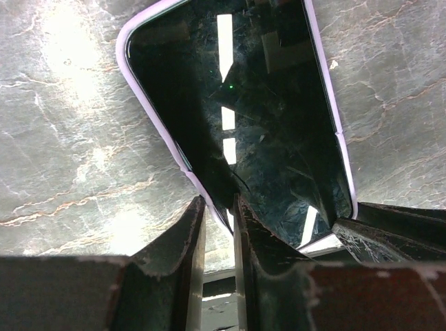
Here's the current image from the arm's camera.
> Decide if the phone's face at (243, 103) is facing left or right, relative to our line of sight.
Right
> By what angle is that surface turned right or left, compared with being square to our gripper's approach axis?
11 degrees right
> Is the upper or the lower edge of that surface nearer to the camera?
Upper
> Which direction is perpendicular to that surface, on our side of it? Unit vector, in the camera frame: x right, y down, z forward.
[0.18, 0.46, -0.87]
